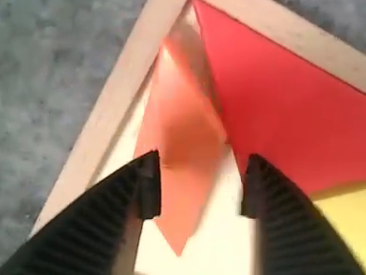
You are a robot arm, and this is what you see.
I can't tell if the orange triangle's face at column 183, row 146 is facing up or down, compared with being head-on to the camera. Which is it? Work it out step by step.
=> Normal (right, down, forward): x=-0.15, y=0.47, z=-0.87
Result: Down
